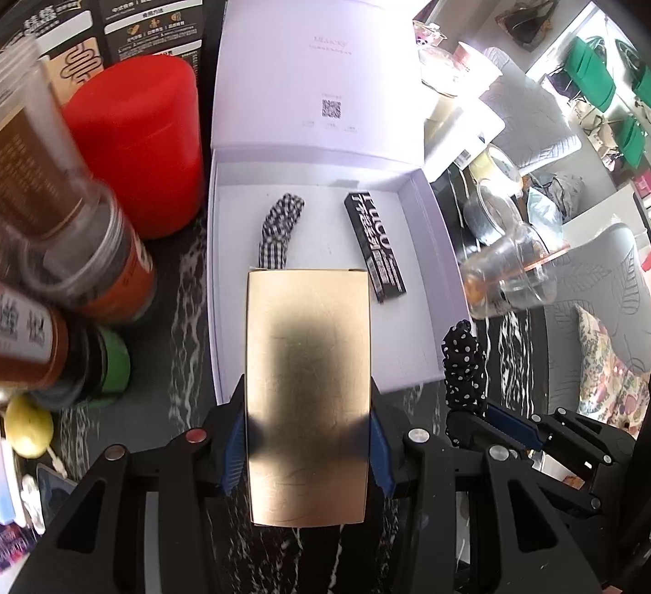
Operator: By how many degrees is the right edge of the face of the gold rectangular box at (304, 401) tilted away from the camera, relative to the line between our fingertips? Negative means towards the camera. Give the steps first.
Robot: Normal (right, down, forward): x=0.12, y=-0.16, z=-0.98
Line between the fingertips: x=1.00, y=0.01, z=0.09
Result: 2
